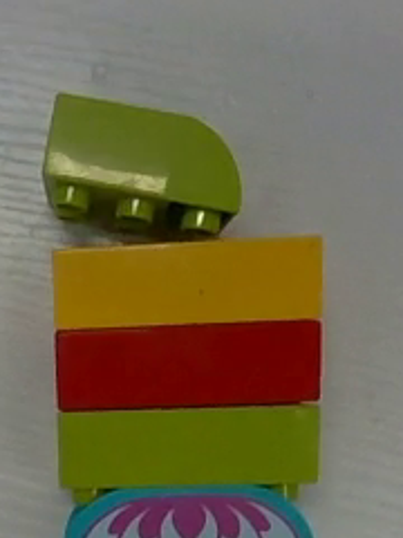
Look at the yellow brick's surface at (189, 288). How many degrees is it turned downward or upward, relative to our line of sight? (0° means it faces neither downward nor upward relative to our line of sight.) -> 7 degrees up
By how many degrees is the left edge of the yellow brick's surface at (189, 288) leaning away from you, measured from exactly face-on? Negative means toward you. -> -7
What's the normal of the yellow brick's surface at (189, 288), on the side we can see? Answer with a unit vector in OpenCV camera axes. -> (0.13, -0.13, -0.98)
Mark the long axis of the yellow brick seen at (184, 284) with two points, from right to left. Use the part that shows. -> (322, 277) and (53, 292)
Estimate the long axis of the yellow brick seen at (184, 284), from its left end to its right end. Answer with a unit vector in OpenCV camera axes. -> (0.99, -0.03, 0.14)
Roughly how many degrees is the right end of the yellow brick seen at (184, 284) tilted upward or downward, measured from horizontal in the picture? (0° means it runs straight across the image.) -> 3 degrees up
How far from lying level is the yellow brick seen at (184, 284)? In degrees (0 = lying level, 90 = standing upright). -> 1 degree
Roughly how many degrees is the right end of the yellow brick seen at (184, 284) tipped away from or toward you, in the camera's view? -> 7 degrees away
